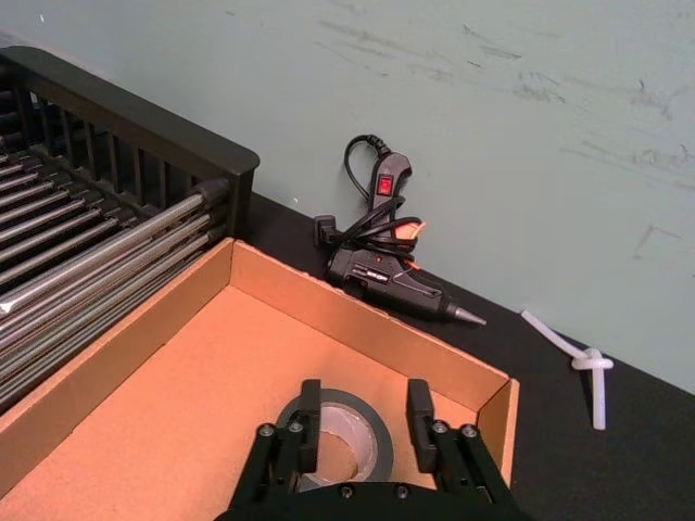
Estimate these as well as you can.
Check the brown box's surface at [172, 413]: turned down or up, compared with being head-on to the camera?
up
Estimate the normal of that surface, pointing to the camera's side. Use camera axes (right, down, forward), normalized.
[0.24, -0.75, -0.62]
